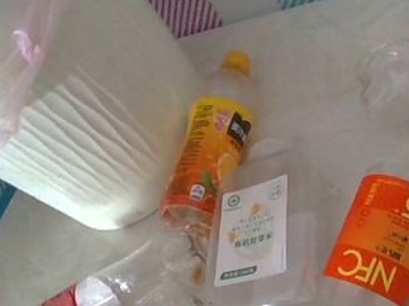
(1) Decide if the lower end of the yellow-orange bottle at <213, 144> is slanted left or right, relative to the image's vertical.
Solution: Left
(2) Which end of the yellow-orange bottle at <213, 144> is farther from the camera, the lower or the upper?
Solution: Upper
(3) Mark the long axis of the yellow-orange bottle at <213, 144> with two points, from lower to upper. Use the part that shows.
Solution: <181, 229> and <247, 54>
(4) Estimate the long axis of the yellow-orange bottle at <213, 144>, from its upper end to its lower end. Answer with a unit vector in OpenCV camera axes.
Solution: x=-0.29, y=0.74, z=-0.61
